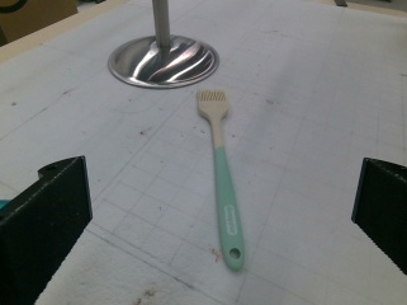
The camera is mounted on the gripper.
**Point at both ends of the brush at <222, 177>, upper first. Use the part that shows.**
<210, 89> and <235, 271>

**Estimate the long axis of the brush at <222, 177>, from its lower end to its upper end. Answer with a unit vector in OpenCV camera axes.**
x=-0.06, y=-0.71, z=0.70

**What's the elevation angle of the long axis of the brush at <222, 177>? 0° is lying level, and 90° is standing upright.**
1 deg.

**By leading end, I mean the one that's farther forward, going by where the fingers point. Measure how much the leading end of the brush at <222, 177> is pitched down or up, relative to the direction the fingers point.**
Up by 28 deg.

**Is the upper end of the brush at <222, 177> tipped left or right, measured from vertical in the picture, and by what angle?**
Left by 8 deg.

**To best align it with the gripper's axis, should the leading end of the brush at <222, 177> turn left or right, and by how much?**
Turn it right by 2 deg.

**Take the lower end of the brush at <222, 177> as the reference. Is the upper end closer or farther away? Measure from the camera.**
Farther away.

